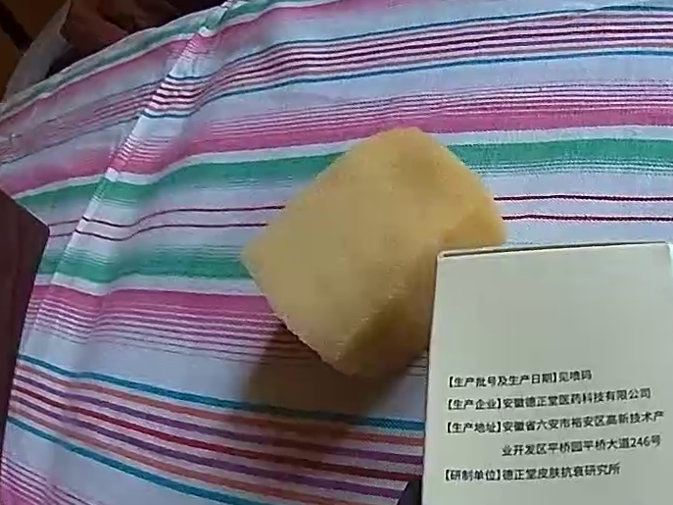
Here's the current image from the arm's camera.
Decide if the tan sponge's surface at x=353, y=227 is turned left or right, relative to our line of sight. left
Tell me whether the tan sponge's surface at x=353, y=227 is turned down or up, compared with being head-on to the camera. up
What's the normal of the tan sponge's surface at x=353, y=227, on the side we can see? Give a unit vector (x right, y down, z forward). [-0.47, -0.50, -0.73]
